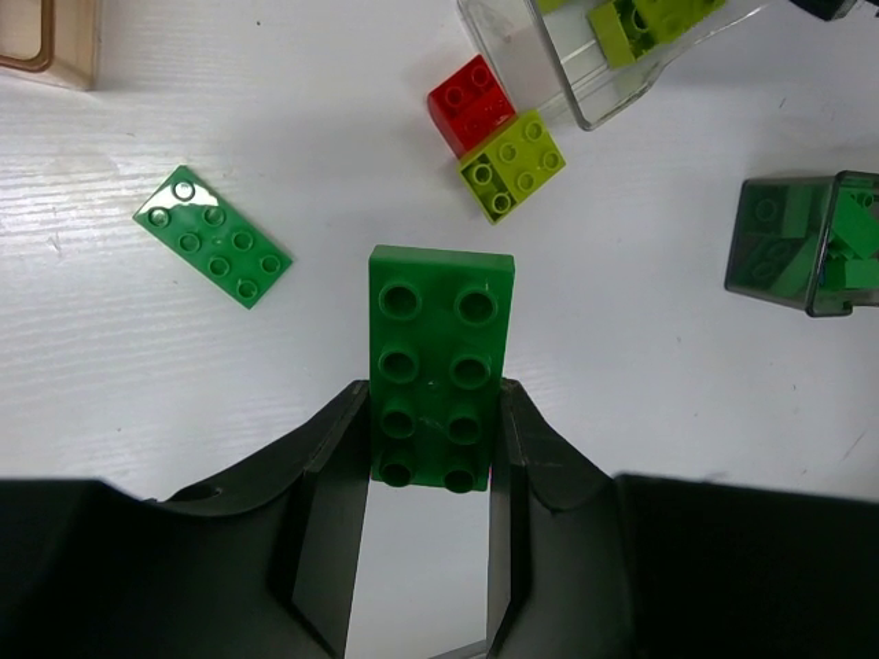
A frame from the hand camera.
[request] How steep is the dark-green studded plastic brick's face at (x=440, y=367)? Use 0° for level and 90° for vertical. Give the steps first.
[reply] Normal (right, down, forward): (-0.09, 0.44, -0.89)
Up: (0.32, 0.24, -0.91)
Result: 26 degrees
